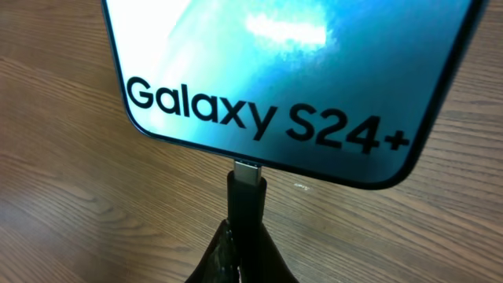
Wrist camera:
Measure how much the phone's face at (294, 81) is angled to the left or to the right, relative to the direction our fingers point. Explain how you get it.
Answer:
Normal (right, down, forward): (-0.27, 0.43, -0.86)
Fingers: (0.00, -0.42, 0.91)
Result: 16 degrees left
